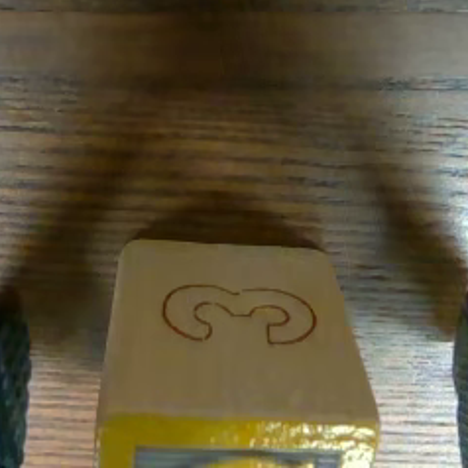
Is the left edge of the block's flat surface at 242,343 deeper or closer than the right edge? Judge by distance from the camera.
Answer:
Closer
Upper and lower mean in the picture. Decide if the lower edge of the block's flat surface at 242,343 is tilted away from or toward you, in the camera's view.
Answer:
Toward
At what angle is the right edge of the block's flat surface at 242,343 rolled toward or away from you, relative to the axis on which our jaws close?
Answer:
Away by 5°
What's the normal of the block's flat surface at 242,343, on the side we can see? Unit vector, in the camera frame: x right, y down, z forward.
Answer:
x=0.11, y=-0.81, z=-0.58
